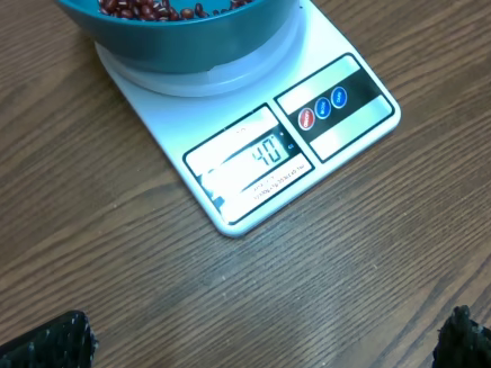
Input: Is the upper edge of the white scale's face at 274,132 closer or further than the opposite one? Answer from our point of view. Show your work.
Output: Normal (right, down, forward): x=0.00, y=-0.25, z=-0.97
Result: further
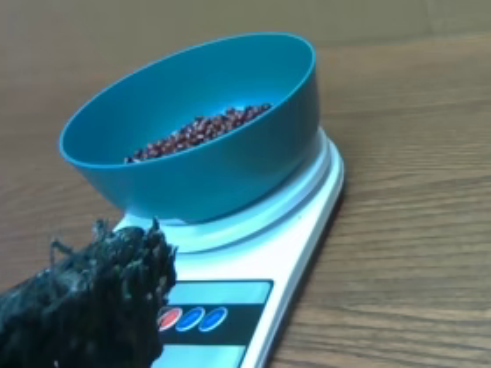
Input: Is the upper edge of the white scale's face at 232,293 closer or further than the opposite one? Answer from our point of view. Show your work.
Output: Normal (right, down, forward): x=-0.36, y=-0.71, z=-0.60
Result: further
